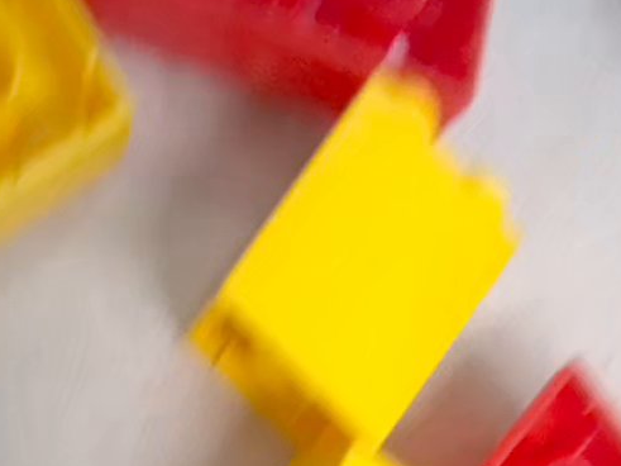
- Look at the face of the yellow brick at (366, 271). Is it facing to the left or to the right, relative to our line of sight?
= to the right
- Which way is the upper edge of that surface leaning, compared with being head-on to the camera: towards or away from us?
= away from us
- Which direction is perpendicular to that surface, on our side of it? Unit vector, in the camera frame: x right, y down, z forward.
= (0.29, -0.28, -0.92)
